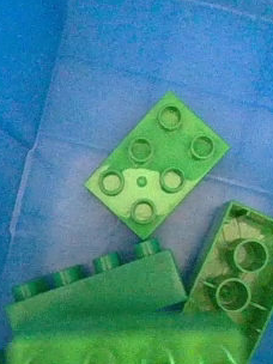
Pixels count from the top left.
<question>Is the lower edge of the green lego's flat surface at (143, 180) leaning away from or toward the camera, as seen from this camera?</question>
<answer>toward</answer>
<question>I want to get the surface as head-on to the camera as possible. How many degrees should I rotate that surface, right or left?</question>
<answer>turn it left by 2°</answer>
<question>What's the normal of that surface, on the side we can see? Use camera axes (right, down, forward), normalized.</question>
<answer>[0.03, -0.15, -0.99]</answer>
